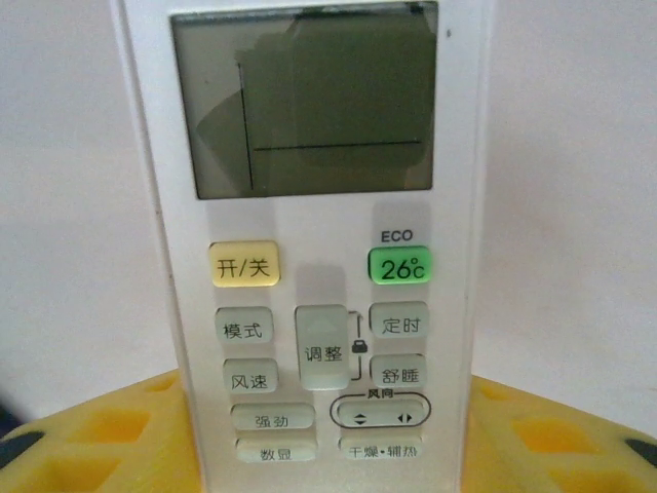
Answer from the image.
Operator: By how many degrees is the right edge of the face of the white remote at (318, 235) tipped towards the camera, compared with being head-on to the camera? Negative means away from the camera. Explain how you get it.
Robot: Normal (right, down, forward): x=-0.04, y=0.26, z=-0.96
Result: 4
